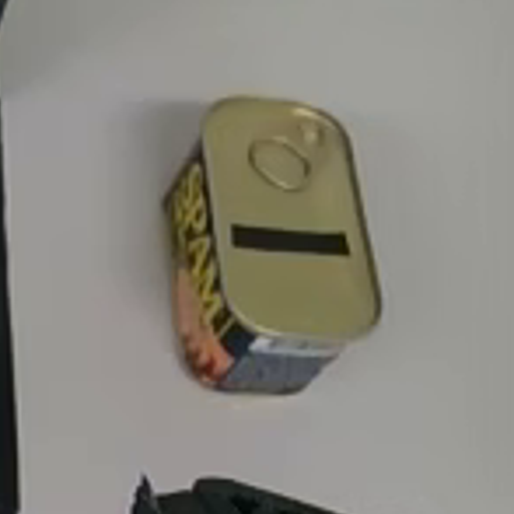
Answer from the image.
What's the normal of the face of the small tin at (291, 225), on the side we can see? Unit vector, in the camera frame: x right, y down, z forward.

(0.34, -0.54, -0.77)

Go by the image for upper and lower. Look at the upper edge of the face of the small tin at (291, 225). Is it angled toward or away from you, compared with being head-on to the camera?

away from me

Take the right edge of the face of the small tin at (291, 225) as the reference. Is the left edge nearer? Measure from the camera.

yes

